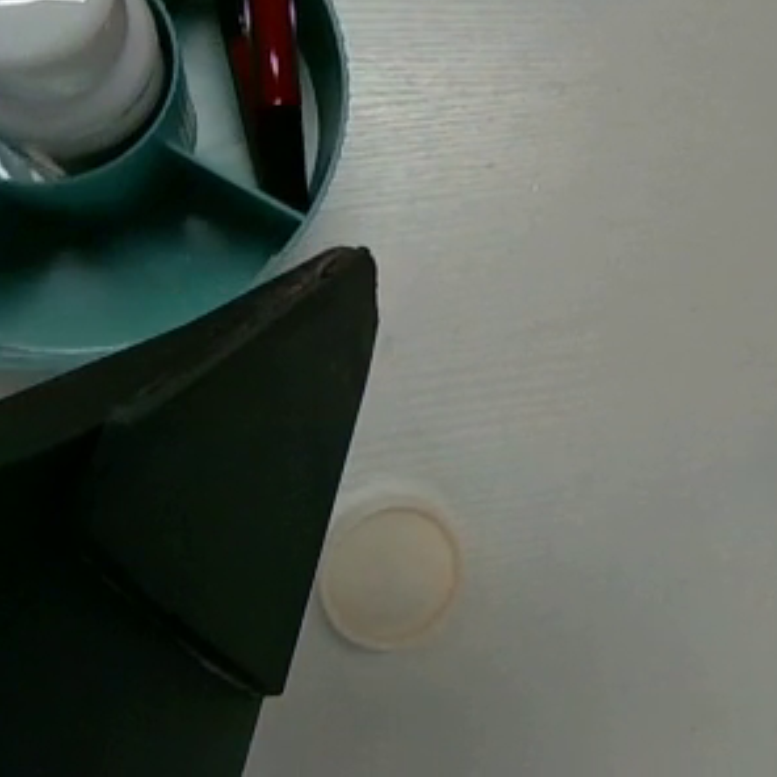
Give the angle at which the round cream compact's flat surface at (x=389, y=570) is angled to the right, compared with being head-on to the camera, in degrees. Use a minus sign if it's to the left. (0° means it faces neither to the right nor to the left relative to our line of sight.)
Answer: 9
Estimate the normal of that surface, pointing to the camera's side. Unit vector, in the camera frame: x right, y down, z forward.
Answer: (0.14, 0.01, -0.99)
